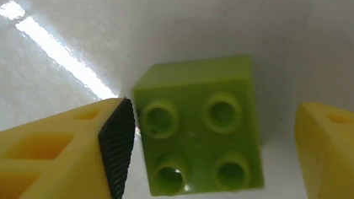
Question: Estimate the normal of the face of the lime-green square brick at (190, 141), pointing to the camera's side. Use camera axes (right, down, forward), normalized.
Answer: (-0.20, 0.37, -0.91)

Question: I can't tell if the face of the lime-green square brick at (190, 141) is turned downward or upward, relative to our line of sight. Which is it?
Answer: Downward

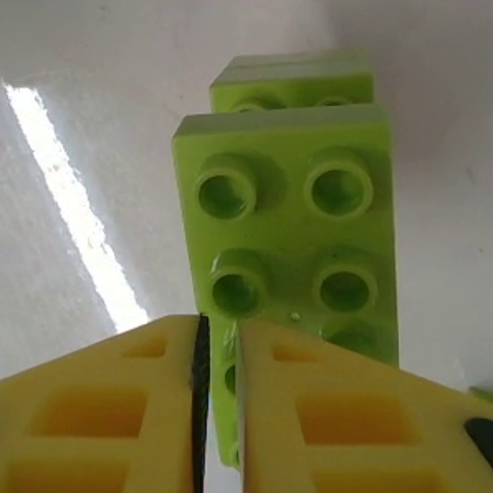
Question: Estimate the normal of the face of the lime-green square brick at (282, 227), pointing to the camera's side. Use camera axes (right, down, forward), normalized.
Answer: (-0.07, 0.46, -0.89)

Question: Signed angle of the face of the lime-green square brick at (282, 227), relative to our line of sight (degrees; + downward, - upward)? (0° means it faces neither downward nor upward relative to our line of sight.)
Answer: 26

